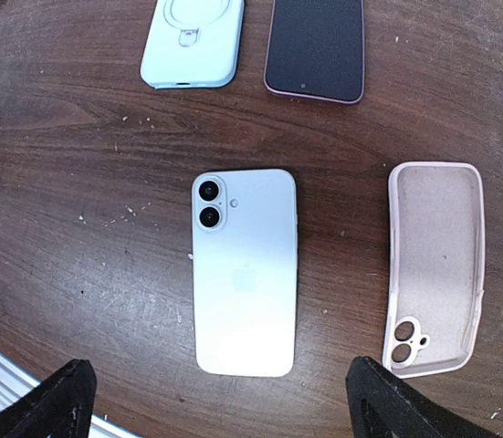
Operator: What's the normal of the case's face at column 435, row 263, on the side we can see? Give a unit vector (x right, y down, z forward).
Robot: x=-0.12, y=-0.01, z=-0.99
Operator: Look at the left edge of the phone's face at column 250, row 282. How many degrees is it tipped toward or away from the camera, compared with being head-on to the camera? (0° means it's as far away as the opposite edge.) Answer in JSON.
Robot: {"direction": "away", "degrees": 7}
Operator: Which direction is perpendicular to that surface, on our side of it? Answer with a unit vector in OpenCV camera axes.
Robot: x=-0.12, y=0.00, z=-0.99
